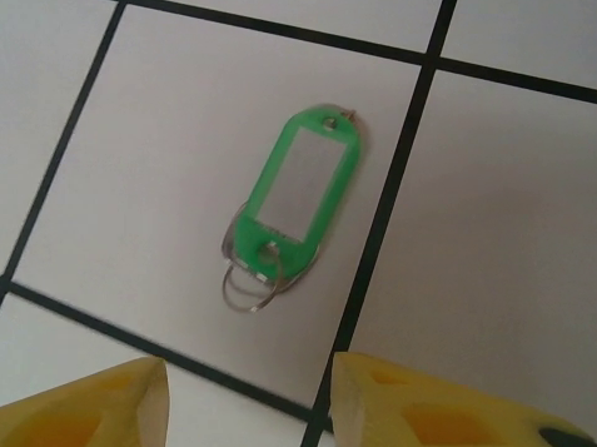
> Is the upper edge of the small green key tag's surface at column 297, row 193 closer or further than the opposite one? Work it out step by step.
Normal (right, down, forward): x=-0.13, y=-0.17, z=-0.98
Result: Further
